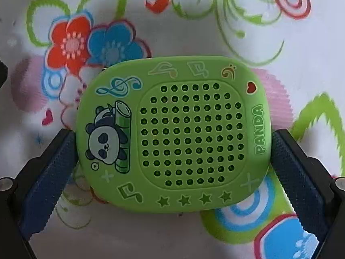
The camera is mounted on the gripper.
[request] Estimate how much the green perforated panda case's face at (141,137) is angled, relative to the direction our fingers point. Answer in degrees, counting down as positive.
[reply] -28
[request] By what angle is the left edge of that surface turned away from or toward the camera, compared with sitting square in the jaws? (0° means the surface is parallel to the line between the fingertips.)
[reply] 0°
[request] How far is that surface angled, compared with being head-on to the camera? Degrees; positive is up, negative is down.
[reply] -4
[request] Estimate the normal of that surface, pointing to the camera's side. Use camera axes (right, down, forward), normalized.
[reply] x=0.00, y=0.04, z=-1.00
